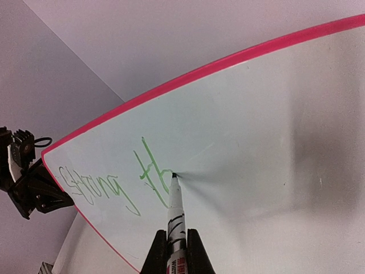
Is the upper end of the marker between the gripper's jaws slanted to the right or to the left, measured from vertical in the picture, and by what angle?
left by 1 deg
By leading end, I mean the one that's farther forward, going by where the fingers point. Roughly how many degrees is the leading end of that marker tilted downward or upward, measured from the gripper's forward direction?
down by 14 deg
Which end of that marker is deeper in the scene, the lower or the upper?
upper
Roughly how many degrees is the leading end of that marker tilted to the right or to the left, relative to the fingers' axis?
left by 1 deg
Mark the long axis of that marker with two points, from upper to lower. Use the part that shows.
(x=175, y=173) and (x=177, y=273)
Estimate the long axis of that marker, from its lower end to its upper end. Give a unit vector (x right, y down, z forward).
(-0.04, -0.21, 0.98)
